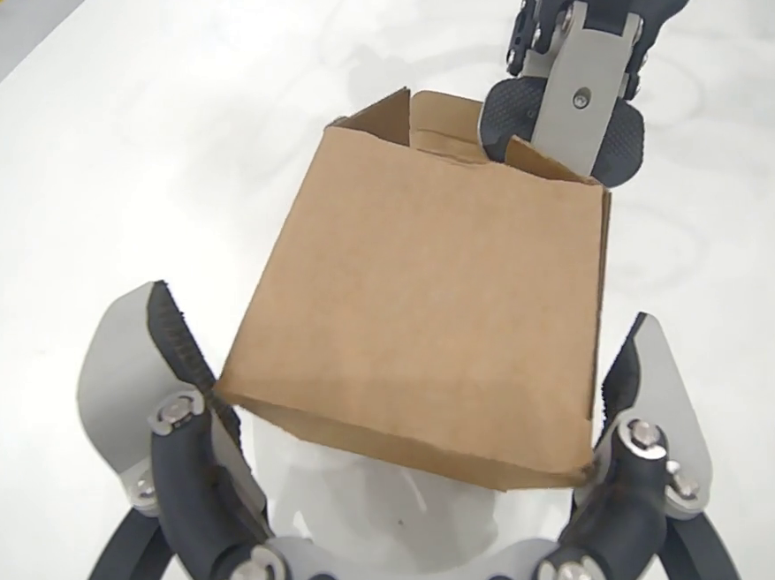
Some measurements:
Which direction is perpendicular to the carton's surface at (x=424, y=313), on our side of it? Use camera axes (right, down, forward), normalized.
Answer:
(-0.05, -0.47, -0.88)
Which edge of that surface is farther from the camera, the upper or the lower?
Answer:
upper
